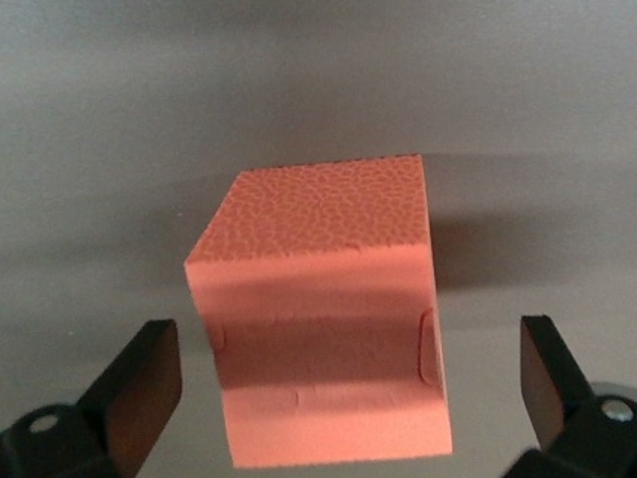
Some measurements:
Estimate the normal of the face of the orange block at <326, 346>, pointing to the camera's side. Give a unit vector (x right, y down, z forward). [-0.15, 0.46, -0.87]
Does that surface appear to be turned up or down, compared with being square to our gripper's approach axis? Down.
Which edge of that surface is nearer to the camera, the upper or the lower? Upper.
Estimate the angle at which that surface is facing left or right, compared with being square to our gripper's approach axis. Left by 3°.
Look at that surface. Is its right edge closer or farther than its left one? Closer.
